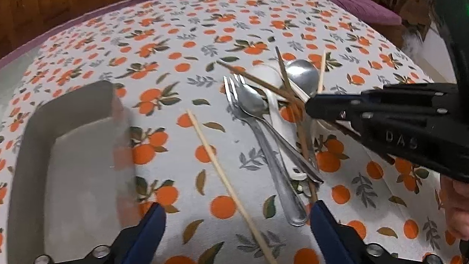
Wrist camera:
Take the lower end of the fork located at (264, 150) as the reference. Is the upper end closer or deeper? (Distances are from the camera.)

deeper

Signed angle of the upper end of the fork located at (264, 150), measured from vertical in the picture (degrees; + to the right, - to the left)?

-30

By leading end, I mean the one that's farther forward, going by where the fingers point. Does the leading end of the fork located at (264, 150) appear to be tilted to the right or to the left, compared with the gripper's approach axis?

to the left

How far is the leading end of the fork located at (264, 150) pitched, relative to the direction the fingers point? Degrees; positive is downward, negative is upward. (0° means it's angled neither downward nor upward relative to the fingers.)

-39

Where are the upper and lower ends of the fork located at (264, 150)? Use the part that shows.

(221, 78) and (305, 223)

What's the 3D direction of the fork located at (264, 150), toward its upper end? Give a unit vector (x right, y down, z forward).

x=-0.38, y=-0.72, z=0.58

